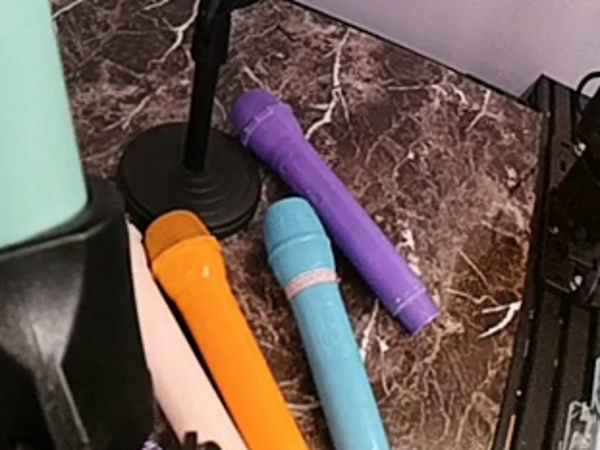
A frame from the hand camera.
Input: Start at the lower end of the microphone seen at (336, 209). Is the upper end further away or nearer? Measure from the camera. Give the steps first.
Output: Ends: upper (242, 94); lower (426, 326)
Axis, lower to upper (right, down, forward): (-0.59, -0.76, 0.29)
Result: further away
